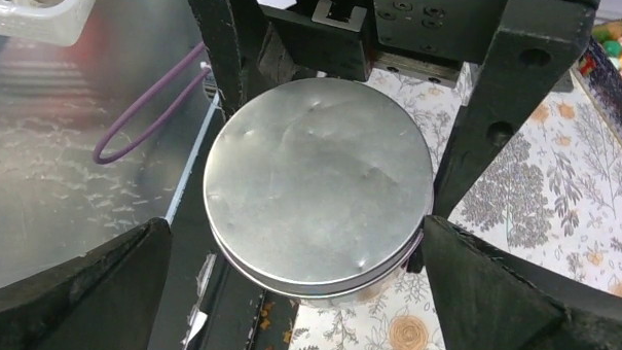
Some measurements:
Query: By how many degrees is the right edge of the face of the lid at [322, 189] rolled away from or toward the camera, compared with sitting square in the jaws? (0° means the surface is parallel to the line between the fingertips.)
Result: Toward the camera by 6 deg
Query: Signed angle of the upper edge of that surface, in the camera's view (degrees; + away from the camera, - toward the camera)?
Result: 24
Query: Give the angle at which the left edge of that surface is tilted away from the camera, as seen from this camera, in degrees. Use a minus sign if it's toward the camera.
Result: 5
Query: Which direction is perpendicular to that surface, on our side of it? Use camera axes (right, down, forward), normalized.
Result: [-0.10, -0.44, -0.89]
